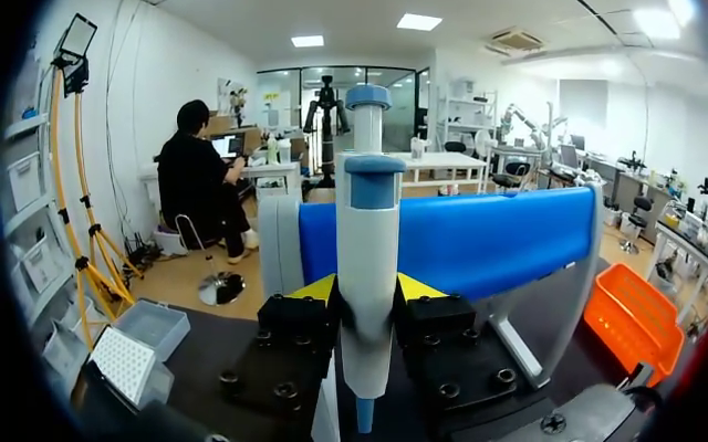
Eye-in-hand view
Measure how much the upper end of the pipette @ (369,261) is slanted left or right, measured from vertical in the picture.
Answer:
0°
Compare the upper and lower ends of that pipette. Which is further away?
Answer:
lower
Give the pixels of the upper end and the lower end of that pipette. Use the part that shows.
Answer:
(367,85) and (369,432)
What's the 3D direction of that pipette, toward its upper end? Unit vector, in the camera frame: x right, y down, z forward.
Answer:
(-0.01, -0.98, -0.18)
